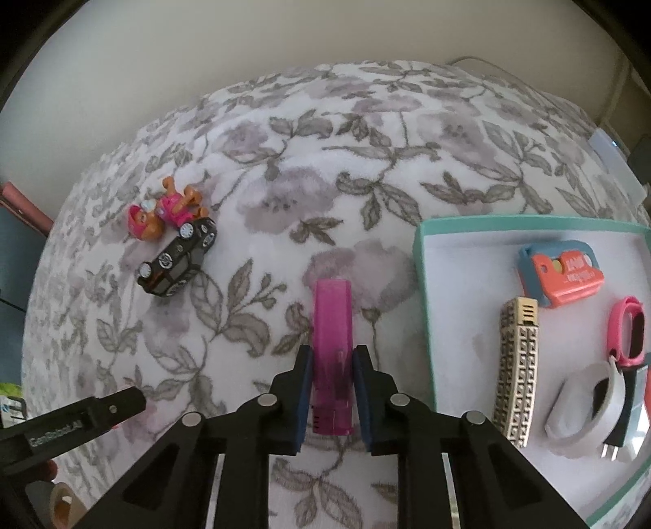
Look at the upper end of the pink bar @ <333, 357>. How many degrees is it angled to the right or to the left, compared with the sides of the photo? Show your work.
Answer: Ends: upper <331, 279>; lower <334, 435>
Result: 1° to the left
